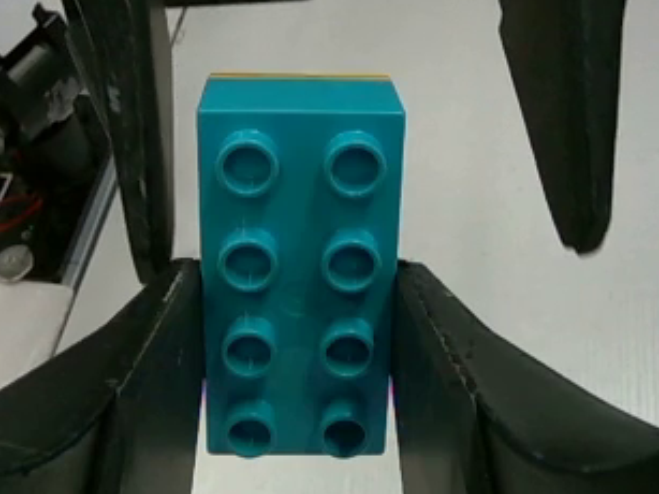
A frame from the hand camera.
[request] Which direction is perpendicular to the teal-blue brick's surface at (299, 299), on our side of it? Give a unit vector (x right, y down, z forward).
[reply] (0.02, 0.39, -0.92)
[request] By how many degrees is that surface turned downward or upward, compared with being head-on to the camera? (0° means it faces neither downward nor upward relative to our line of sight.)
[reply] down by 26°
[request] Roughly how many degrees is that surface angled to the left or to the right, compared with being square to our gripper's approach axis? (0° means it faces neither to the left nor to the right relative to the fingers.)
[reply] 0°
